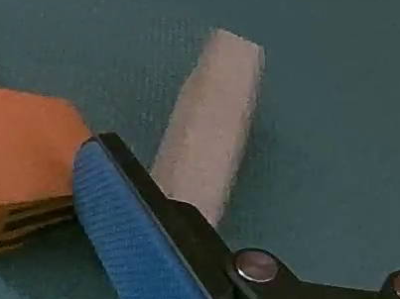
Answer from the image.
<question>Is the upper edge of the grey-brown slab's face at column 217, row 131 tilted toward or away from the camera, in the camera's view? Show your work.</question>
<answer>Normal (right, down, forward): x=0.33, y=-0.43, z=-0.84
Result: Away.</answer>
